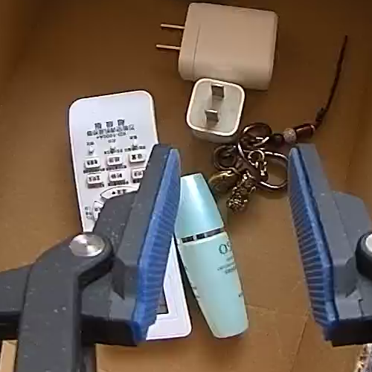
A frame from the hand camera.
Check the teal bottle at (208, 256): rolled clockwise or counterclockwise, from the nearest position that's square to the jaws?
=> Counterclockwise
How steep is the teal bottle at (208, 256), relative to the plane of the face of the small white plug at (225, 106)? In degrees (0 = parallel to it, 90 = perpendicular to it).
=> 3°
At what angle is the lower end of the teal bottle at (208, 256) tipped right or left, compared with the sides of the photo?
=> Right by 14°
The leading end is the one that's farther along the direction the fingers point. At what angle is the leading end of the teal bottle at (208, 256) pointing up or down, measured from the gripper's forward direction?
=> Up by 56°
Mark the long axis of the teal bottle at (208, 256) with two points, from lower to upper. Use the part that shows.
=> (229, 337) and (188, 174)
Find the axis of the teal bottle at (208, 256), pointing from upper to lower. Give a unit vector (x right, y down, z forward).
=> (0.21, 0.98, -0.04)
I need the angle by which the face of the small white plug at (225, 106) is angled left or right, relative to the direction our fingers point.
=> Left by 2°
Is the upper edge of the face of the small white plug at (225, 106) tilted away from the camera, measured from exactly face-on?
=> Yes
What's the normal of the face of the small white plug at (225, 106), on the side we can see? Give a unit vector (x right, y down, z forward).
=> (-0.12, -0.07, -0.99)
